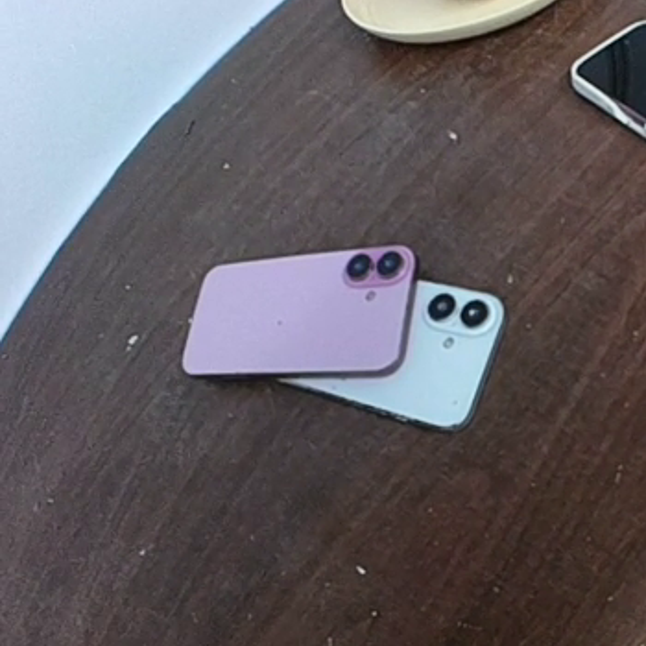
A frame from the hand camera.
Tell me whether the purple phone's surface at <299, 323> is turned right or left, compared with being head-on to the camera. left
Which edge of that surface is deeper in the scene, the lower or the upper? upper
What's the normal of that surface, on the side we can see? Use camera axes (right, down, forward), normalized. (-0.50, -0.40, -0.77)
